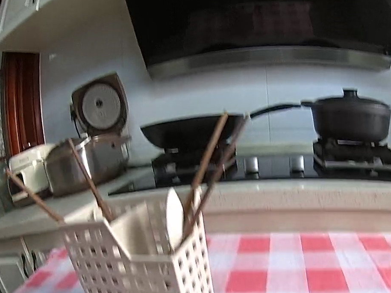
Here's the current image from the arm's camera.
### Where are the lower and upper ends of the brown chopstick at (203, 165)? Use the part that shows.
(183, 219) and (226, 112)

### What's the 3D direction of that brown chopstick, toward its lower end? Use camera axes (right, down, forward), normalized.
[-0.36, 0.91, -0.22]

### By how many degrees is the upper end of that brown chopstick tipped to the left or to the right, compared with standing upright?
right by 30 deg

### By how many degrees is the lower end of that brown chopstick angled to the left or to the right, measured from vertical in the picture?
left by 22 deg

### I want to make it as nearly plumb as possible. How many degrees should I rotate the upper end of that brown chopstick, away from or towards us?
turn it towards us by 18 deg

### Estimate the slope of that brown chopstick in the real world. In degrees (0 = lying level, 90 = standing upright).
57 deg

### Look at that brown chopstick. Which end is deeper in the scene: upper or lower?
upper

